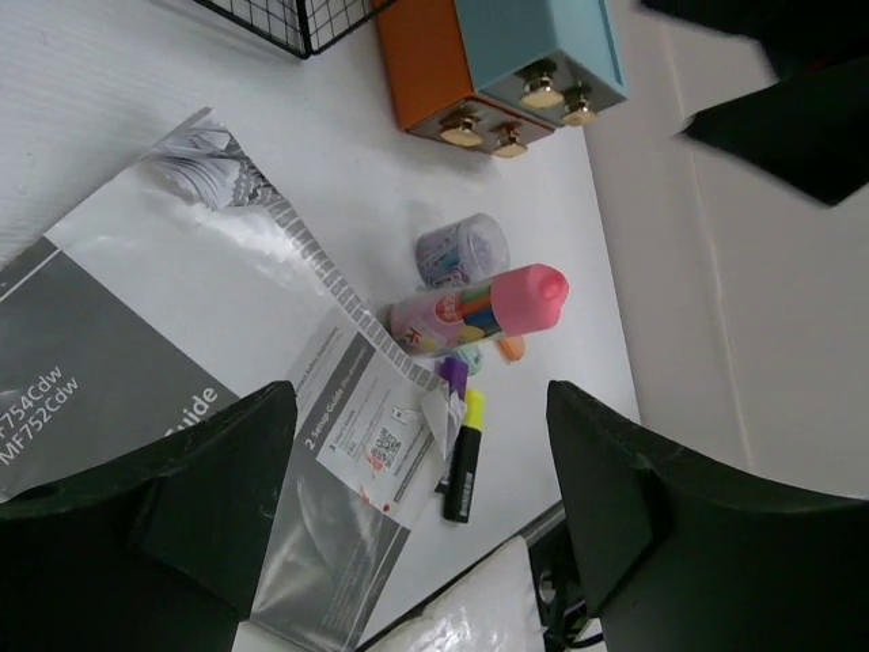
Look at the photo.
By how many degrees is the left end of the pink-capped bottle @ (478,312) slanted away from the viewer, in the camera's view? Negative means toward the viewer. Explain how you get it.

Ends: left (390,333); right (569,290)
Axis, right to left (right, down, forward): x=-0.79, y=0.19, z=0.58
Result: 31

